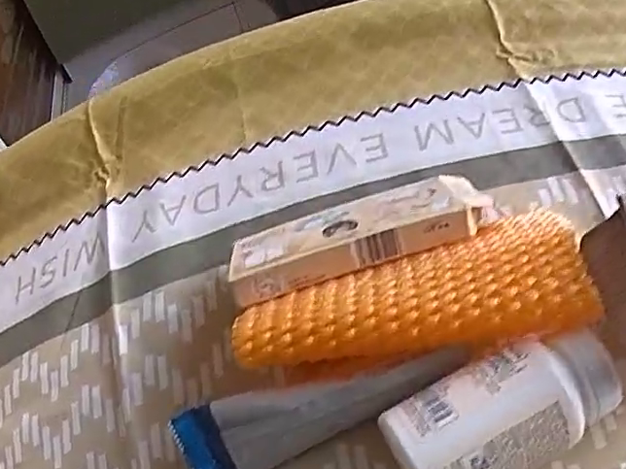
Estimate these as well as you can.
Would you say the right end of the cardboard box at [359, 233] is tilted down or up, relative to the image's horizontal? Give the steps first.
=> Ends: right [493, 197]; left [228, 279]
Result: Up
